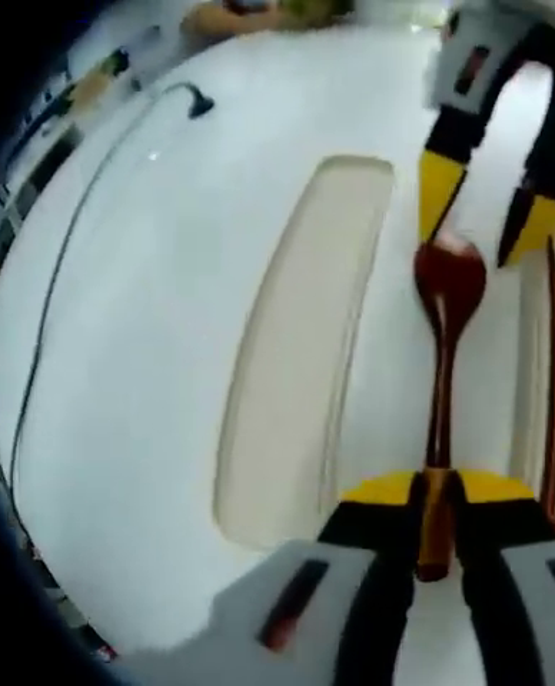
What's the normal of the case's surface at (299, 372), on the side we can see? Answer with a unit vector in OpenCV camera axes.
x=-0.29, y=-0.35, z=-0.89
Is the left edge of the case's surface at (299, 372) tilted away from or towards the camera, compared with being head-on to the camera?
Away from the camera
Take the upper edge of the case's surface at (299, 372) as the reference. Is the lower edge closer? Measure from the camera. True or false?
True
